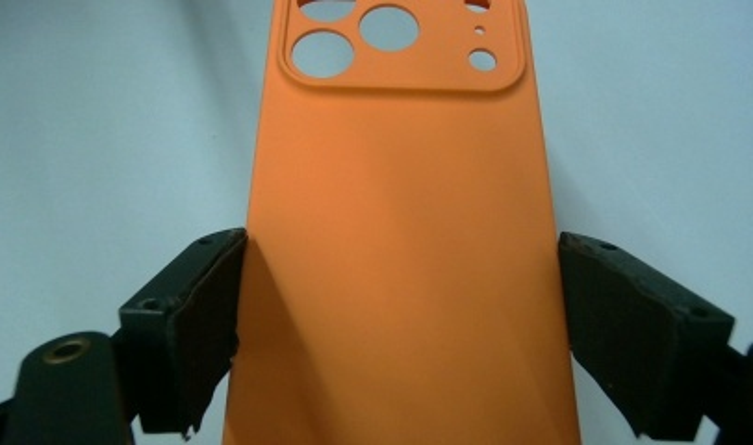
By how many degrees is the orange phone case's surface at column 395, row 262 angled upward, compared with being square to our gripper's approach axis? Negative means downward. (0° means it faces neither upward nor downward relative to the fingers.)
34
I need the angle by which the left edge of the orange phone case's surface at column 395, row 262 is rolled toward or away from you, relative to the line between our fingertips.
1 degree away from me
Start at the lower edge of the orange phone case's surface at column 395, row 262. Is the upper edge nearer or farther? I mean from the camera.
Farther
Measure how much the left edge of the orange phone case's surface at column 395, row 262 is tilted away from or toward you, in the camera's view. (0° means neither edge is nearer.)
4 degrees toward me
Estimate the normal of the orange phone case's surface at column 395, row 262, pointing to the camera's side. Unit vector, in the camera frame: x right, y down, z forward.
[0.03, -0.29, -0.96]
